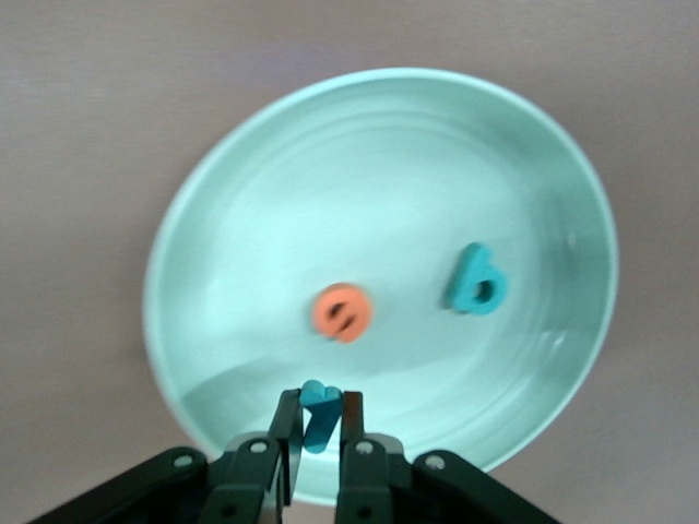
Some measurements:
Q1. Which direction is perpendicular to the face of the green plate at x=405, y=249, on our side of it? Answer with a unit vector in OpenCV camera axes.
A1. [0.13, 0.33, -0.94]

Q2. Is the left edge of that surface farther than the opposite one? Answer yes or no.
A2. No

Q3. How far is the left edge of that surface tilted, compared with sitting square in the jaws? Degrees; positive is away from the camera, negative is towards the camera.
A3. -7

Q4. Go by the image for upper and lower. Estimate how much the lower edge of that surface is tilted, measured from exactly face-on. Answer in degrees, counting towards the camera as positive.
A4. -18

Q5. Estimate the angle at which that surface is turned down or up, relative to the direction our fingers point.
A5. 13 degrees down

